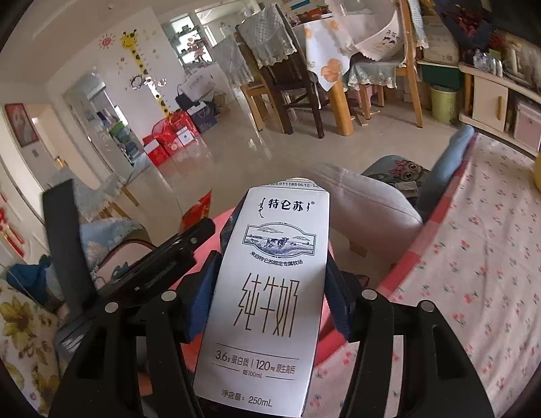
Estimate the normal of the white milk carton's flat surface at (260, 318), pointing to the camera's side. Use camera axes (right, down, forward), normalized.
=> x=-0.05, y=-0.56, z=-0.83
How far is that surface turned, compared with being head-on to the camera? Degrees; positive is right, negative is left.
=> -6
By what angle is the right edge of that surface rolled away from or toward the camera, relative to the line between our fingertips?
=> 3° toward
